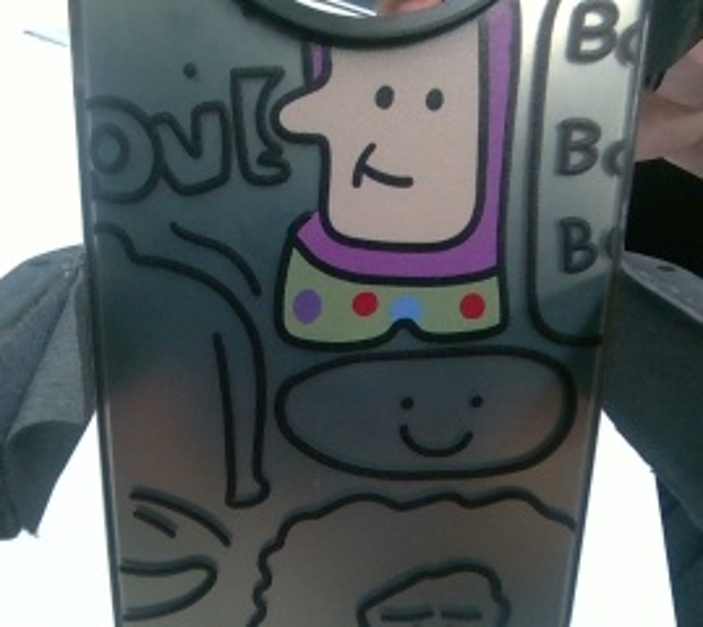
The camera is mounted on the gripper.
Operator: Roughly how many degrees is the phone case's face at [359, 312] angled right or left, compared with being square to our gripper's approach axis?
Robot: 3° right
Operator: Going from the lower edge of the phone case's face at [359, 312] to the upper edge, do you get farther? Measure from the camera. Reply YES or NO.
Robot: NO
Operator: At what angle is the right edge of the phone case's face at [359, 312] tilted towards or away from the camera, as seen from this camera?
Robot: 7° away
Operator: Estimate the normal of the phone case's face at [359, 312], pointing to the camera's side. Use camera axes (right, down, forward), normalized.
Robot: [0.11, 0.21, -0.97]
